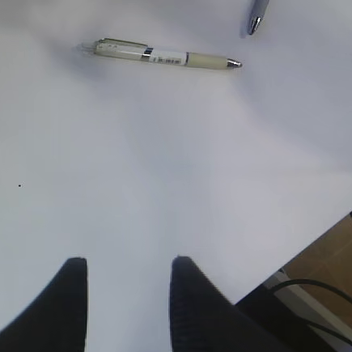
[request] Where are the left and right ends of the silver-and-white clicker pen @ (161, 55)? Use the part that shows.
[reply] (83, 43) and (241, 67)
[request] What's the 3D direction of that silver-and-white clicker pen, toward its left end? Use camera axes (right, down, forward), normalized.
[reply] (-0.96, -0.10, -0.28)
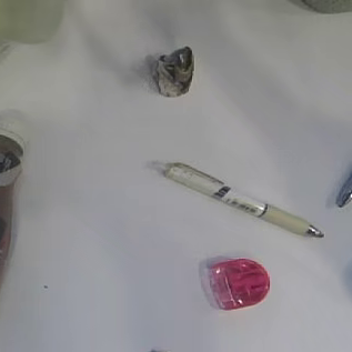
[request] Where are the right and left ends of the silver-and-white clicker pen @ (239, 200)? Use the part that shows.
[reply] (322, 238) and (165, 166)
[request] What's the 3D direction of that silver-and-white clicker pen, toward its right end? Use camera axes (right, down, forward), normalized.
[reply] (0.86, 0.43, 0.27)
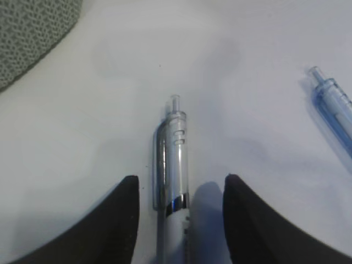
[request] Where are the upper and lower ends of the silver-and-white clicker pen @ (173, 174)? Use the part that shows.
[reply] (170, 95) and (176, 263)
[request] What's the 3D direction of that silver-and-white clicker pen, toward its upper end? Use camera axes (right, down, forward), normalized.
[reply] (-0.04, -0.89, 0.45)
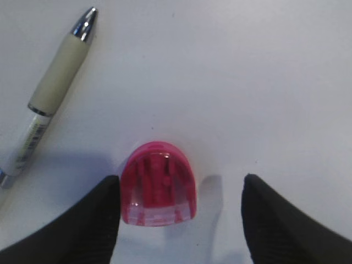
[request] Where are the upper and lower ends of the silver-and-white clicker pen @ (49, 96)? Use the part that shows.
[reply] (94, 7) and (1, 192)
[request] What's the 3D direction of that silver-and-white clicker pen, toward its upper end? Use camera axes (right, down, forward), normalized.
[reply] (0.48, -0.87, -0.11)
